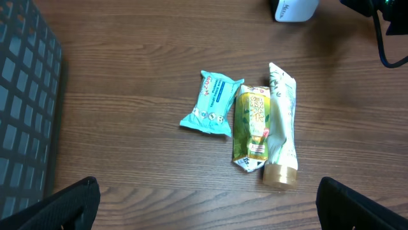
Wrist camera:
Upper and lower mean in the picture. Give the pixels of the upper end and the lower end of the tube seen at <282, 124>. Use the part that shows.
<282, 62> and <282, 189>
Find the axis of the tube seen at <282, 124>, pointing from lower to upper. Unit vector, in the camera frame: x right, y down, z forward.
[0.15, -0.90, 0.40]
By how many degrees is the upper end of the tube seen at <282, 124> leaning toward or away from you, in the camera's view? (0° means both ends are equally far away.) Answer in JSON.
{"direction": "away", "degrees": 25}
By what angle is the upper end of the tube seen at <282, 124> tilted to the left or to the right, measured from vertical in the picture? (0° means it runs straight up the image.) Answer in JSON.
{"direction": "none", "degrees": 0}
